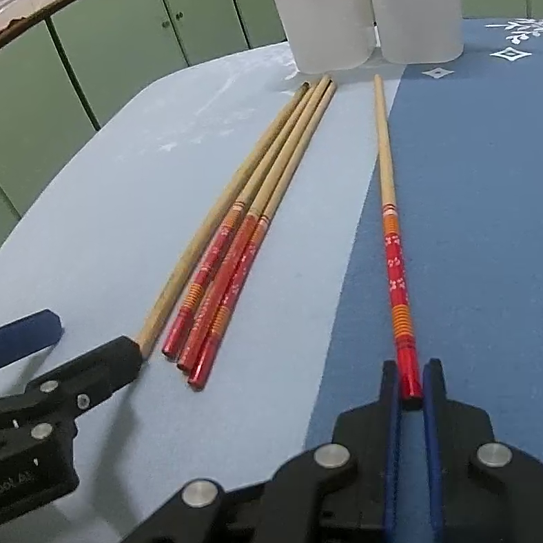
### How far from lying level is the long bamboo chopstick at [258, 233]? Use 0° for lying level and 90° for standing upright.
0°

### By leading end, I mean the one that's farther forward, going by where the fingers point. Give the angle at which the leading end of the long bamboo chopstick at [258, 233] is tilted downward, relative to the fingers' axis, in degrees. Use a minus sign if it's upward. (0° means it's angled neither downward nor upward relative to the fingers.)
-35

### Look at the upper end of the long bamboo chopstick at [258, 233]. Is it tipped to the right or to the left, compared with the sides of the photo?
to the right

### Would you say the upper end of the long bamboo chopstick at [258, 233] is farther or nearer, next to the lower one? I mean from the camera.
farther

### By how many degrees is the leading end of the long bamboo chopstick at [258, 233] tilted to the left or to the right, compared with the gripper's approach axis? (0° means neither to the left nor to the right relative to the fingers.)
to the right by 7°

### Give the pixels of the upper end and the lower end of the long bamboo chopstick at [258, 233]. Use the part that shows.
[336, 84] and [196, 389]

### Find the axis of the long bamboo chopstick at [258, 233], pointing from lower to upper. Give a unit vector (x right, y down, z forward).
(0.30, -0.76, 0.58)

